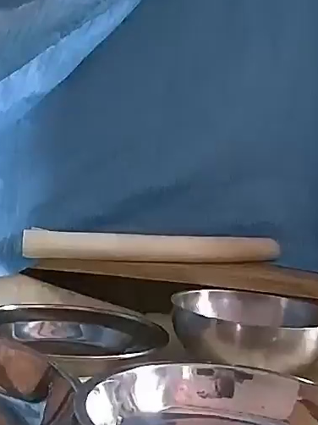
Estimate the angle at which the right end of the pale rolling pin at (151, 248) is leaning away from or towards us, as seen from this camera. Away by 15 degrees
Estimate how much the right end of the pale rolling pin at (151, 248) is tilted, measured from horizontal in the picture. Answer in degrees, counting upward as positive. -2
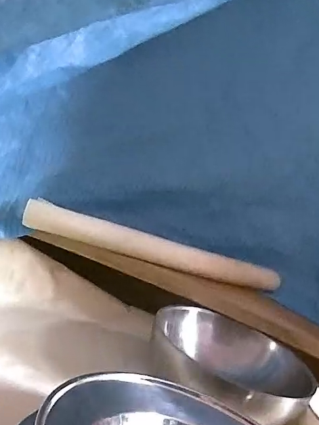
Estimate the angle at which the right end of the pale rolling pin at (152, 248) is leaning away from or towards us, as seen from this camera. Away by 15 degrees
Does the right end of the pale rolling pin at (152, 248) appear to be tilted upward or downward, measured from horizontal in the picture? Down
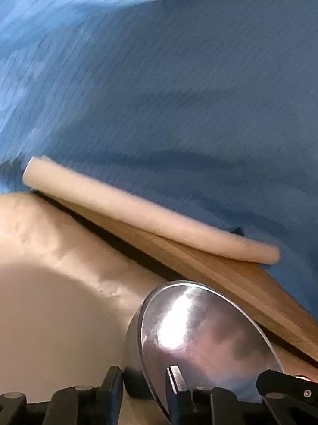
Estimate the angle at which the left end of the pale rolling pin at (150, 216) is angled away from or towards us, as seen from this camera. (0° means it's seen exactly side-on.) Towards by 22 degrees
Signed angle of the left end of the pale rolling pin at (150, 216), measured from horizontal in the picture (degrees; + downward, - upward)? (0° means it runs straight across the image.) -20
